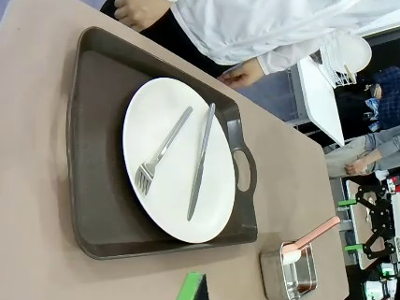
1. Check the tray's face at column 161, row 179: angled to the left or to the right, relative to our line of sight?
Right
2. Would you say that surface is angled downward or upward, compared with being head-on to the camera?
Up
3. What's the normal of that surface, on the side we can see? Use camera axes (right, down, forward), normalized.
(0.74, -0.27, -0.62)
